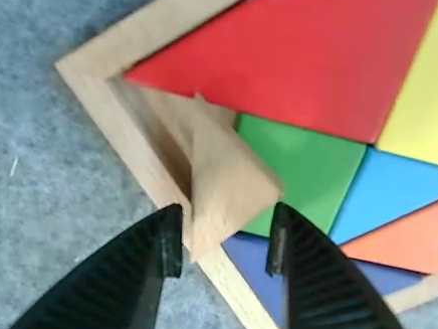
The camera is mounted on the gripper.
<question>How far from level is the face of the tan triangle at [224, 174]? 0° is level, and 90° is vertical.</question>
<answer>8°</answer>
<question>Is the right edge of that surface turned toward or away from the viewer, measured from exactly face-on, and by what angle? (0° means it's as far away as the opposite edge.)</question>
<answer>Toward the viewer by 6°</answer>
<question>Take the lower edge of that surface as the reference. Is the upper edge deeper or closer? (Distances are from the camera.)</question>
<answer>Closer</answer>
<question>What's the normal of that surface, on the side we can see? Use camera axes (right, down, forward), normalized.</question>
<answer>(-0.11, 0.40, -0.91)</answer>
